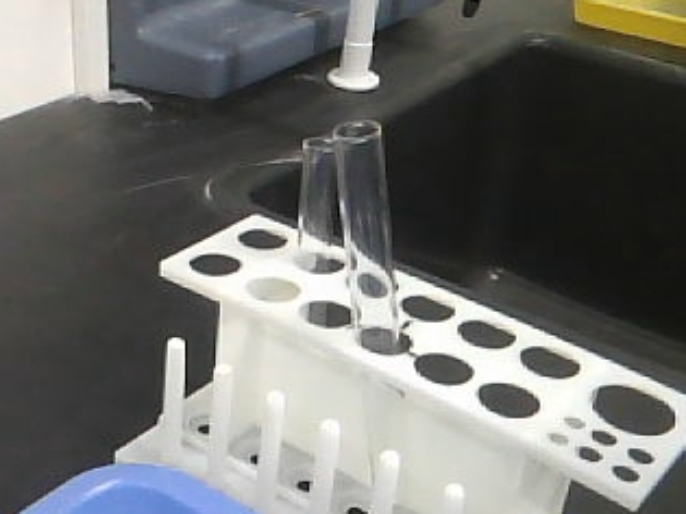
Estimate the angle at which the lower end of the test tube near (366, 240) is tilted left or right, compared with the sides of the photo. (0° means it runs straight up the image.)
right by 7 degrees
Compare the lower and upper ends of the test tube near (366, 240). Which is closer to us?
the upper end
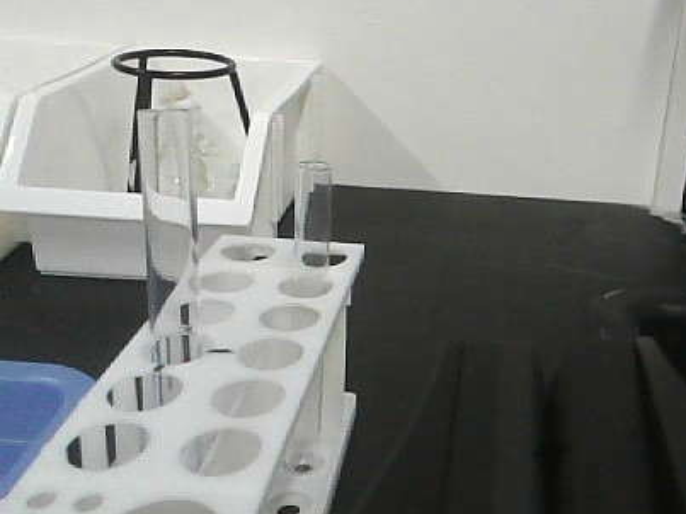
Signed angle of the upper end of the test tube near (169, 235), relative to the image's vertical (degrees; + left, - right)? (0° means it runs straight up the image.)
3
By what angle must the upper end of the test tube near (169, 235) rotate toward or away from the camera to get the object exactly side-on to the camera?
turn it away from the camera by 25 degrees
